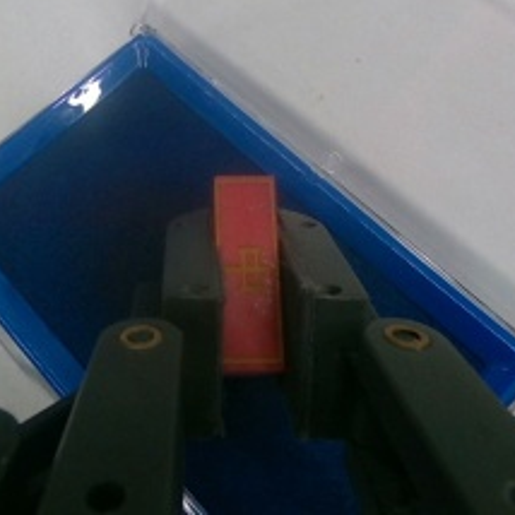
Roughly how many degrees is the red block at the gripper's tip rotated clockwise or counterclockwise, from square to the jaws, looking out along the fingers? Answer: Counterclockwise by 1 deg
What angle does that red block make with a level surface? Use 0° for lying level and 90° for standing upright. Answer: 1 deg
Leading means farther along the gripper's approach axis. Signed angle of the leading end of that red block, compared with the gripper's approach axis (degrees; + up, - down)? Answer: 53
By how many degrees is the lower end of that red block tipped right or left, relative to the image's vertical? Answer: Right by 3 deg
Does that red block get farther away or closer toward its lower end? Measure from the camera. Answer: Closer
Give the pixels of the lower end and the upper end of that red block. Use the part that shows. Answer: 255,373 and 244,175
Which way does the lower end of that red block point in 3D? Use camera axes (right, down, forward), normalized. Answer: x=0.05, y=0.96, z=-0.27
